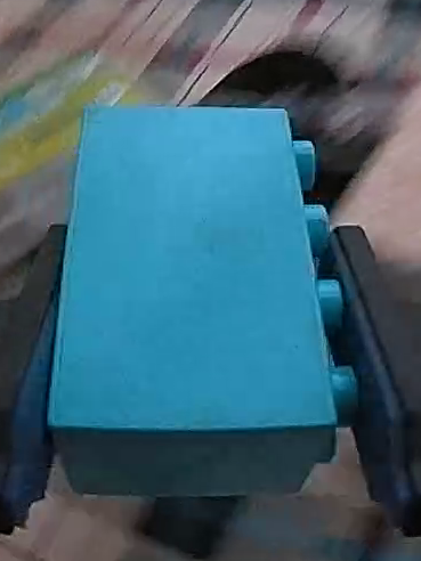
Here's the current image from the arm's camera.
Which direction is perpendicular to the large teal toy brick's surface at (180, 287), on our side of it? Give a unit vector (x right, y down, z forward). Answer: x=0.03, y=-0.54, z=-0.84
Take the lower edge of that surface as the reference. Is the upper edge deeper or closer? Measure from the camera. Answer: Deeper.
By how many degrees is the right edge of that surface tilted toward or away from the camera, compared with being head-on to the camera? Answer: 0 deg.
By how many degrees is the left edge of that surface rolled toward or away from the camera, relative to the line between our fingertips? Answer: Toward the camera by 1 deg.
